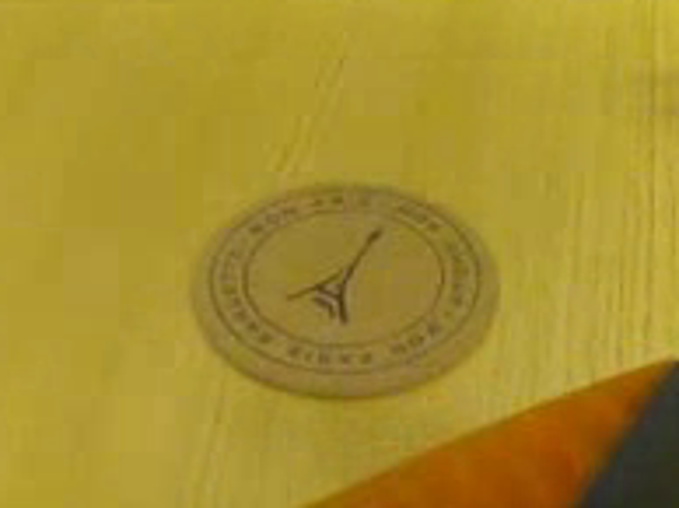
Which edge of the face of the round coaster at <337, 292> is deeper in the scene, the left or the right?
Left.
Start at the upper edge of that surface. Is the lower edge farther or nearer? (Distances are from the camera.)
Nearer.
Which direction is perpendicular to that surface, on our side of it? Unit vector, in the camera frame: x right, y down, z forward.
(-0.15, -0.67, -0.73)
